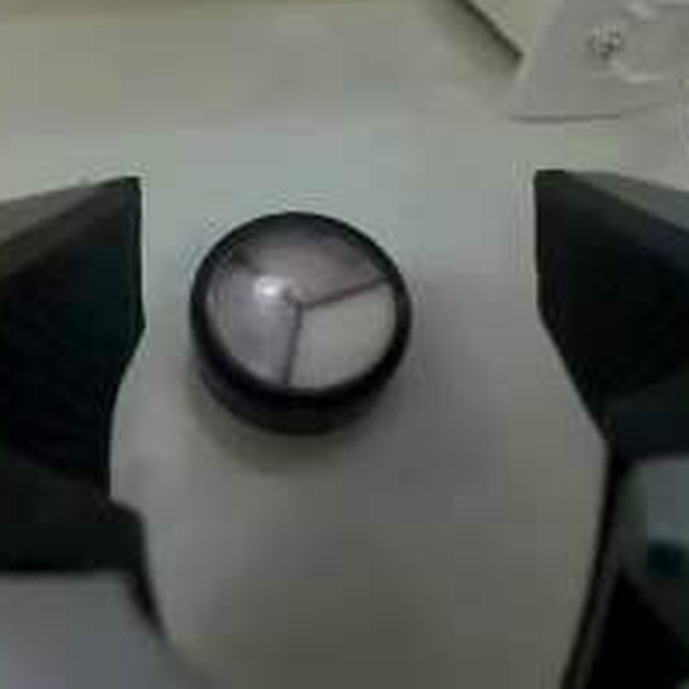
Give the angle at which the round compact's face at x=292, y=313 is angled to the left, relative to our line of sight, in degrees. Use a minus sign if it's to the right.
-6
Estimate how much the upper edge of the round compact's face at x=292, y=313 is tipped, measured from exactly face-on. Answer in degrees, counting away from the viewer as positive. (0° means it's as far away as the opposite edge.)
22
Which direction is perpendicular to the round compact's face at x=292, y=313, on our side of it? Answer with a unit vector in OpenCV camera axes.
x=0.17, y=-0.33, z=-0.93
